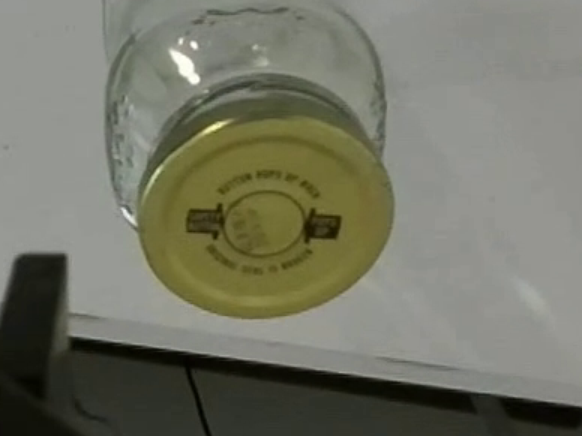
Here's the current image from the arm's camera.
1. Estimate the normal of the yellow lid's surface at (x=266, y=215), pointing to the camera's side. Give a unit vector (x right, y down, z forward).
[0.14, 0.54, -0.83]
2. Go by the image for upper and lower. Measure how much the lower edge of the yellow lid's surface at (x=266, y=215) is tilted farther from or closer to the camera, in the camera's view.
33 degrees farther
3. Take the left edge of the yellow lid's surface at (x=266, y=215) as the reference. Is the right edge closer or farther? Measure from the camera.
Farther
